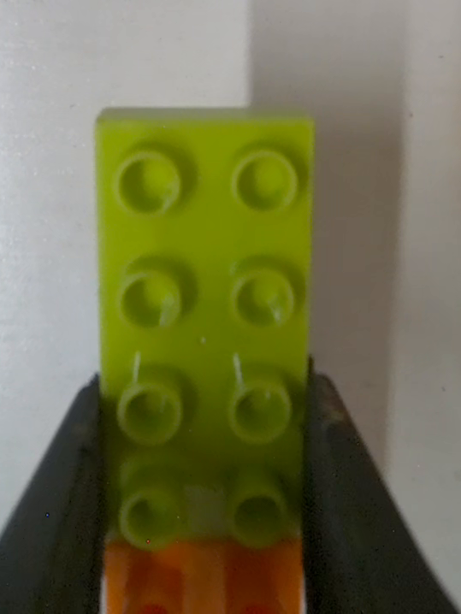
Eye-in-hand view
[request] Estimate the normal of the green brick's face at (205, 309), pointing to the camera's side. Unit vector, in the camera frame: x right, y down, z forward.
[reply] x=0.09, y=0.42, z=-0.90
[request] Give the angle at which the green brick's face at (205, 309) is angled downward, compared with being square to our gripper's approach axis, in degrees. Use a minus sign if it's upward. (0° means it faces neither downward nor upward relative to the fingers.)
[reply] -21
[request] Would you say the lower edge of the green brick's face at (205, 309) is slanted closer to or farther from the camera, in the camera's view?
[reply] Farther from the camera.
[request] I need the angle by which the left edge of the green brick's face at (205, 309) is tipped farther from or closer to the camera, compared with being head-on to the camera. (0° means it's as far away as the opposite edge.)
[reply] 3° closer to the camera.
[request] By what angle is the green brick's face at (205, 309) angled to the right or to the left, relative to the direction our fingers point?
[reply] 2° to the right.
